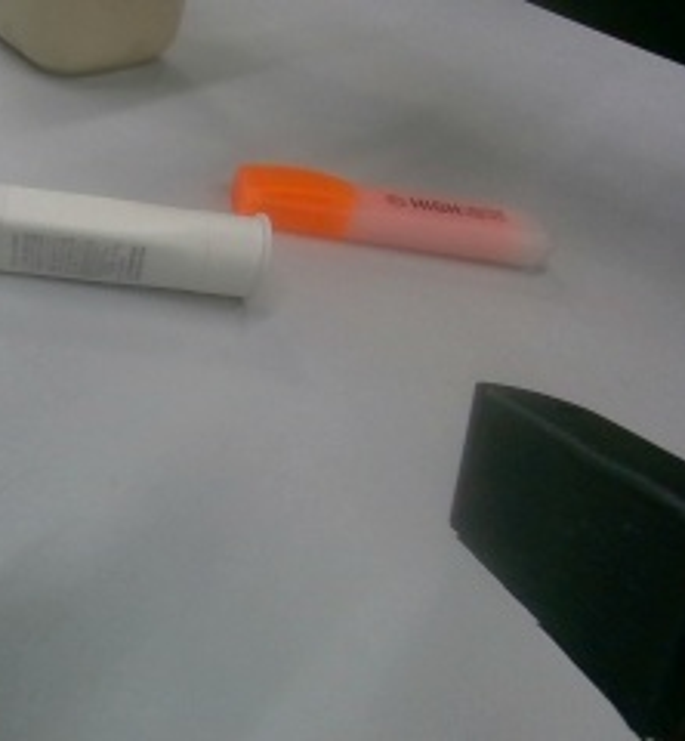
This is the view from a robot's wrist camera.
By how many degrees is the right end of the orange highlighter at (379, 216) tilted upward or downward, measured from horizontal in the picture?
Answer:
down by 9°
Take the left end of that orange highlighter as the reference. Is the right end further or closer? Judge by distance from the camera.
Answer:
further
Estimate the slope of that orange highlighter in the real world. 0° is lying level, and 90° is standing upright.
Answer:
1°
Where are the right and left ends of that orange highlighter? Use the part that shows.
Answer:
(550, 245) and (232, 192)
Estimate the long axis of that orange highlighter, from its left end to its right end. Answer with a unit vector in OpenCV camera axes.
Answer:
(0.90, 0.14, 0.42)
